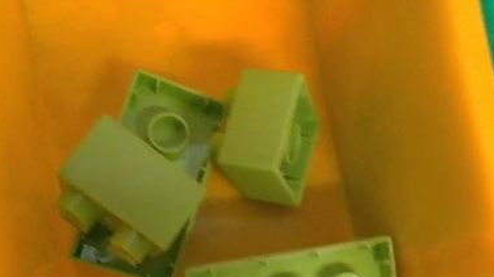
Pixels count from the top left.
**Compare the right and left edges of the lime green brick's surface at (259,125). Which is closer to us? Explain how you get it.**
Normal (right, down, forward): x=-0.25, y=-0.40, z=-0.88
Result: the right edge

